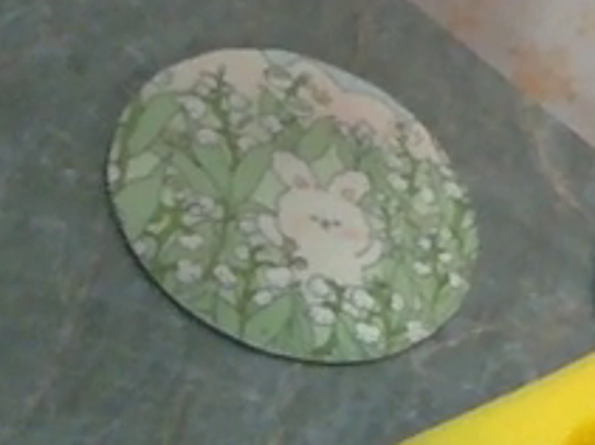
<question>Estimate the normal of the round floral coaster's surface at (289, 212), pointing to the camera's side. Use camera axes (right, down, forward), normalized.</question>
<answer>x=0.44, y=-0.55, z=-0.71</answer>
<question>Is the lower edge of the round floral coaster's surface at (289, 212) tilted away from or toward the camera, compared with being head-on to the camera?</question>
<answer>Toward</answer>
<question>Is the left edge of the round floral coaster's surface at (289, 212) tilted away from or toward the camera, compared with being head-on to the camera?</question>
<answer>Toward</answer>
